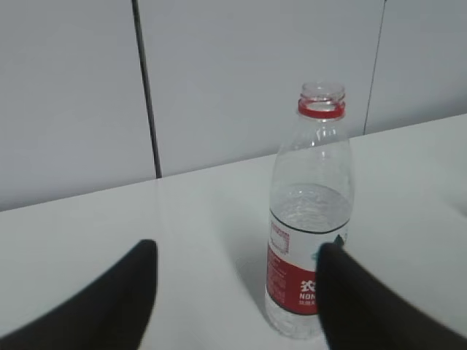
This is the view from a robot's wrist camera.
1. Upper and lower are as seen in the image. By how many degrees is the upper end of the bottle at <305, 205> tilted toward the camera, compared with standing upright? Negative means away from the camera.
-9
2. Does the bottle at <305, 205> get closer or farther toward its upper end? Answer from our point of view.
closer
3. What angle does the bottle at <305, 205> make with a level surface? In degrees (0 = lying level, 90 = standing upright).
79 deg
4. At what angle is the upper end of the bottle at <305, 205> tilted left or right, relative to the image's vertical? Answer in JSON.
{"direction": "right", "degrees": 10}
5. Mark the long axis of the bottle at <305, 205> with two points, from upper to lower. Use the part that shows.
<326, 82> and <283, 335>
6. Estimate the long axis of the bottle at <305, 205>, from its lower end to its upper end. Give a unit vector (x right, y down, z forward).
(0.09, -0.92, -0.37)
